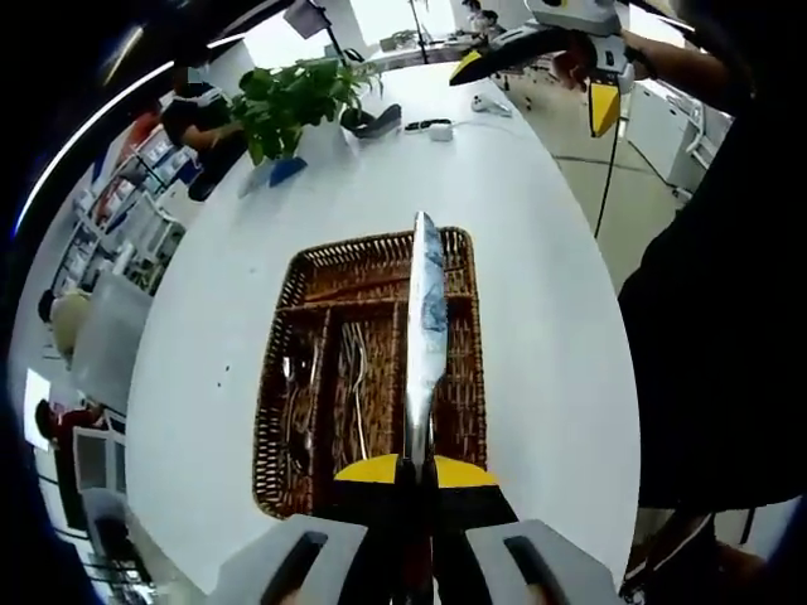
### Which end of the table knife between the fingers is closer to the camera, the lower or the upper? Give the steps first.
Ends: lower (416, 480); upper (432, 212)
Axis, upper to lower (right, down, forward): x=-0.08, y=0.91, z=-0.40
Result: lower

